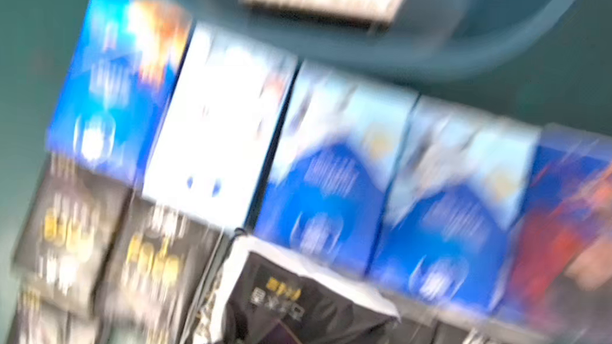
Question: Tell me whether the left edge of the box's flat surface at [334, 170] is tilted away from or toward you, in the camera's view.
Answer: toward

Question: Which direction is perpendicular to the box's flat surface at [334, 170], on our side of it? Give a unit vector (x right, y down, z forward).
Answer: [0.14, -0.02, -0.99]

